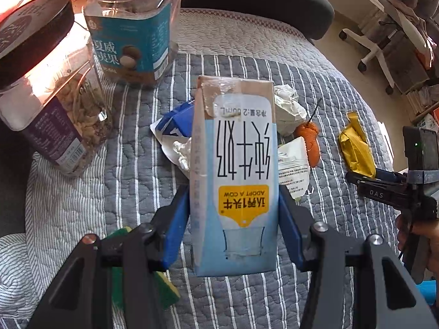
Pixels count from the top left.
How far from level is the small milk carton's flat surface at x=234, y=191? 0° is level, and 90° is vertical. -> 16°
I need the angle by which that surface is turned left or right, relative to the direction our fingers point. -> Right by 8°
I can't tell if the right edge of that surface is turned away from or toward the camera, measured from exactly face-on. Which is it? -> Away
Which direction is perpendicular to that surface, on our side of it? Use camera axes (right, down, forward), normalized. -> [0.08, -0.04, -1.00]
